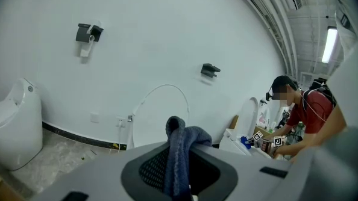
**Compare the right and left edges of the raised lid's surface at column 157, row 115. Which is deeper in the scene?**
the right edge

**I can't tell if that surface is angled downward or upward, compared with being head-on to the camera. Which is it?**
downward

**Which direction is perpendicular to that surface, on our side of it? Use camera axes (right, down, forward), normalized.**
[0.42, 0.11, -0.90]

